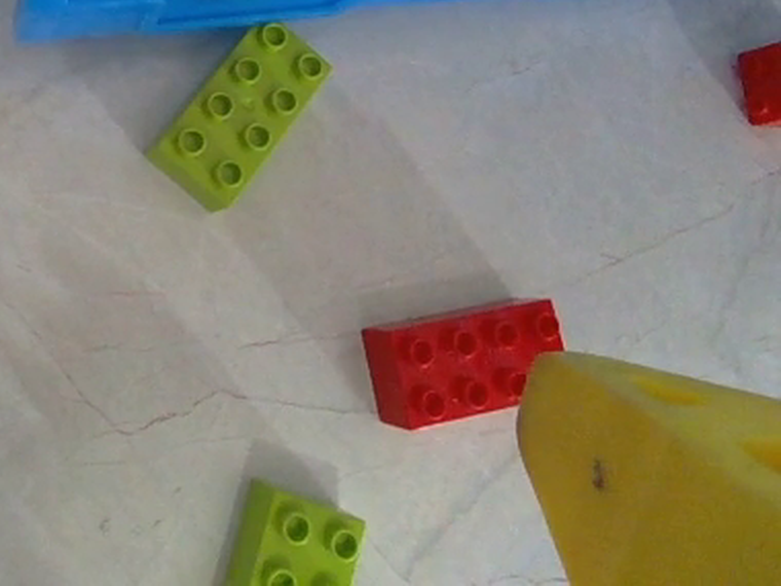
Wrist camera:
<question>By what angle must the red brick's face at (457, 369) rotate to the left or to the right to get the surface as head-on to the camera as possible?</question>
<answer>Turn it 31° left.</answer>
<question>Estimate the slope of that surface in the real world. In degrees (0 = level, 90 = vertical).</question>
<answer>3°.</answer>
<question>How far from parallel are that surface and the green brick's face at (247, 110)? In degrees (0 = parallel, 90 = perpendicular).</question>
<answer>2°.</answer>
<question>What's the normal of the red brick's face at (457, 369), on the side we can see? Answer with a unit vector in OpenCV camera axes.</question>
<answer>[0.46, -0.05, -0.89]</answer>
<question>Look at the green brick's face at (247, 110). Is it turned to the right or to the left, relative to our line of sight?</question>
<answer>Right.</answer>
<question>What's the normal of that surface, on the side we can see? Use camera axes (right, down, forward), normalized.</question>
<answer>[0.45, -0.03, -0.89]</answer>
